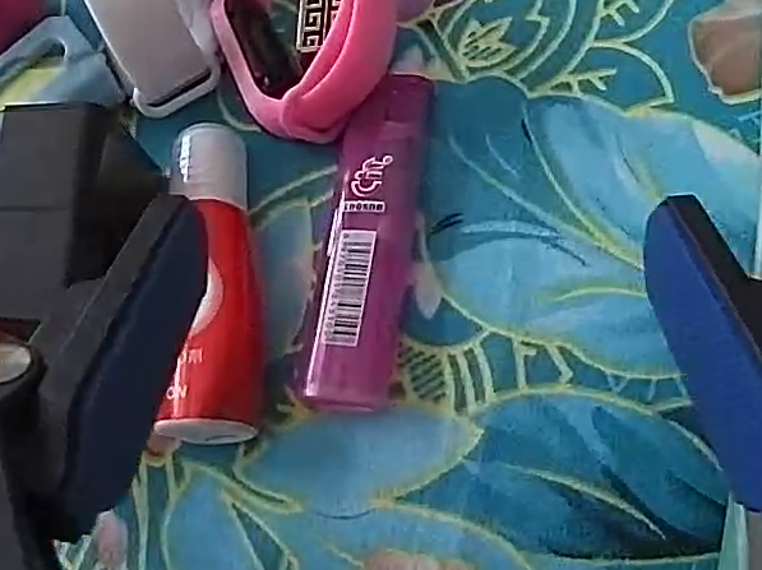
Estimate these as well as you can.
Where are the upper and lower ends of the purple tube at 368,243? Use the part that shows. 399,72 and 338,413
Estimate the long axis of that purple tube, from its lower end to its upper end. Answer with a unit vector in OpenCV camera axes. x=0.16, y=-0.94, z=0.29
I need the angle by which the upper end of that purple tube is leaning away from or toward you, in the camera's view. Away by 21°
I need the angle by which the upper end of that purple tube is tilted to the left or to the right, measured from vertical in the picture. Right by 10°
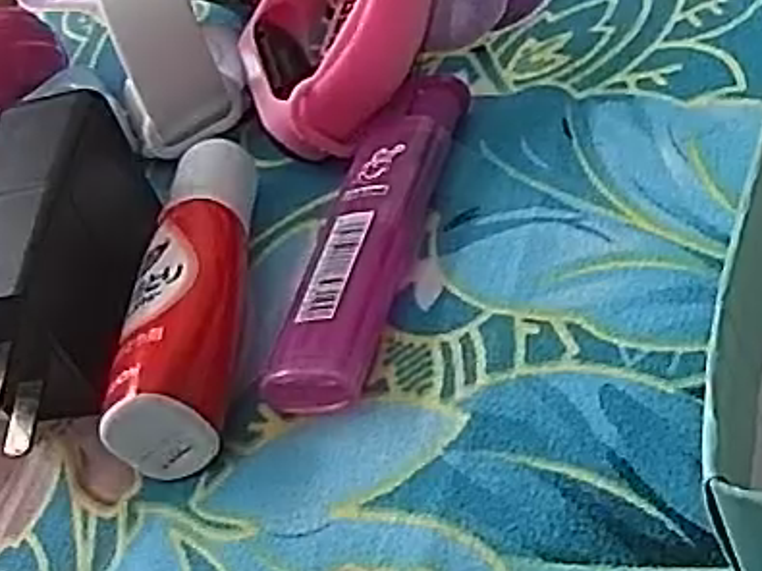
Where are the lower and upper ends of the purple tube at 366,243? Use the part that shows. 301,420 and 439,69
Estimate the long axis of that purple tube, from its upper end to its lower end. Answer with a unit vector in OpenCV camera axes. x=-0.28, y=0.74, z=-0.61
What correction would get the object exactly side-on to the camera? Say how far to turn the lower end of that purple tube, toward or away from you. Turn it away from me by 41°
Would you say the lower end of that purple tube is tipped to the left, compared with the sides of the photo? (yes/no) Yes
